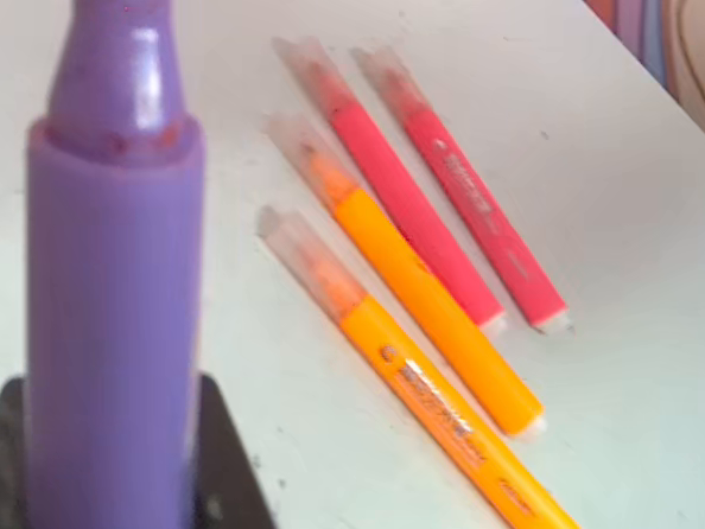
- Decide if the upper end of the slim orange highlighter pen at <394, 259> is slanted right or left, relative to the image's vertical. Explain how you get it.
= Ends: upper <278, 114>; lower <534, 434>
Result: left
